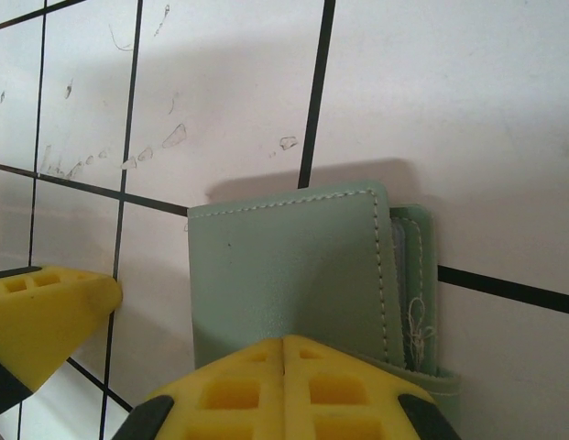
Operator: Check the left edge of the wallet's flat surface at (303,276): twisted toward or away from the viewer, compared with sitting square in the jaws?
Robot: away
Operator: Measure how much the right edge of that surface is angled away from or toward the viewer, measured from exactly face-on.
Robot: toward by 28°
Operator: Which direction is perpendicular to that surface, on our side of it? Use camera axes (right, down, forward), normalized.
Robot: [-0.51, -0.02, -0.86]
